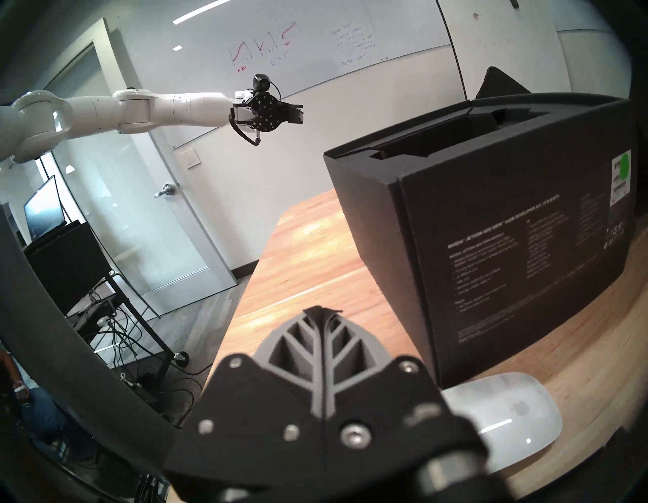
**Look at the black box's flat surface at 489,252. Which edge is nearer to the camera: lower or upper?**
Upper

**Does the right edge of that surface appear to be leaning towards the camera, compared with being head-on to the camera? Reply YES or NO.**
NO

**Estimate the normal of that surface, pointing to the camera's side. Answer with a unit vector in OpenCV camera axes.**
x=0.13, y=0.42, z=-0.90

